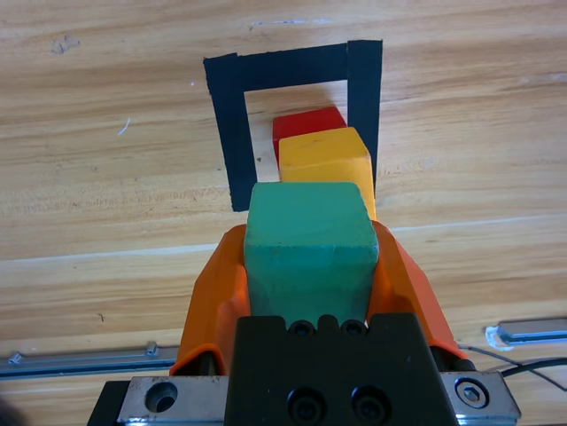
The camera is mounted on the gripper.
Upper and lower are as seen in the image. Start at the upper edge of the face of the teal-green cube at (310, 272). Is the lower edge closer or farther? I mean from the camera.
Farther
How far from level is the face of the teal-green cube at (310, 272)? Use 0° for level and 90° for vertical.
2°
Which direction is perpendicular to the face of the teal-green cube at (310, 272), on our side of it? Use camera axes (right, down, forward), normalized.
(-0.02, 0.50, -0.87)
